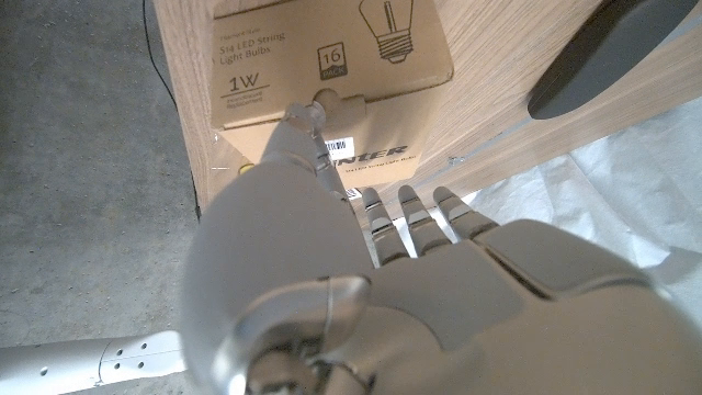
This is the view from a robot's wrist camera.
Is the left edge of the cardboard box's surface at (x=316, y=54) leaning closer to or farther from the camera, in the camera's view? Farther
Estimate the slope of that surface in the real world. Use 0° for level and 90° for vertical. 90 degrees
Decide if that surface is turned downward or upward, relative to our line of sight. Up
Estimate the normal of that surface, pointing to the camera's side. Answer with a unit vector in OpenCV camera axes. x=-0.13, y=-0.28, z=-0.95
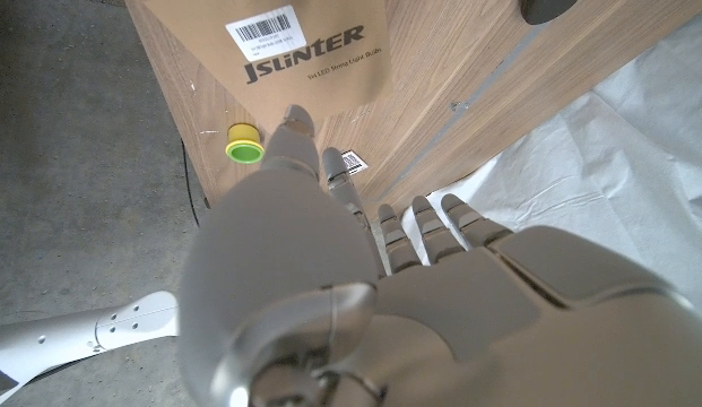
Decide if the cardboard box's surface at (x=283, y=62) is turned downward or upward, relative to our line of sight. Down
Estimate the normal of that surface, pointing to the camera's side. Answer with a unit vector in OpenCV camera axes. x=0.16, y=0.93, z=-0.32
